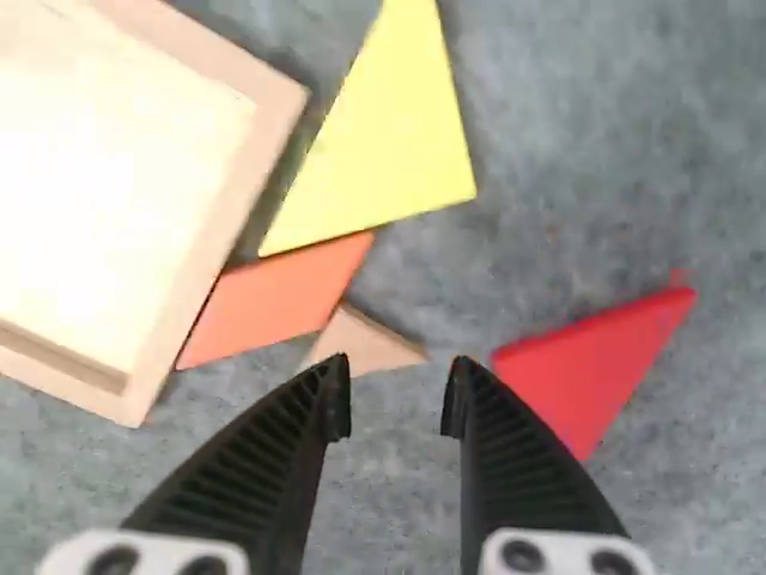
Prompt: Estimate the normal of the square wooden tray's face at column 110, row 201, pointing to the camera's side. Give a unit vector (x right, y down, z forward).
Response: [0.04, 0.30, -0.95]

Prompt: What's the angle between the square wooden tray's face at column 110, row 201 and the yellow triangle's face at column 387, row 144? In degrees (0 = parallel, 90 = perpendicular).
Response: 2 deg

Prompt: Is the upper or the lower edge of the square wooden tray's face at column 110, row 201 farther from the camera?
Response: The lower edge

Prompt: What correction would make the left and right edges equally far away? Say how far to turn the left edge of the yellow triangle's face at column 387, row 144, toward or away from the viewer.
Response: Turn it 2 deg away from the viewer

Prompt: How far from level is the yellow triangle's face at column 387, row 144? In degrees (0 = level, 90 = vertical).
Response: 2 deg

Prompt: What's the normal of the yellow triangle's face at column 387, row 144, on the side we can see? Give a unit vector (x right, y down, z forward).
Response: [0.02, 0.32, -0.95]

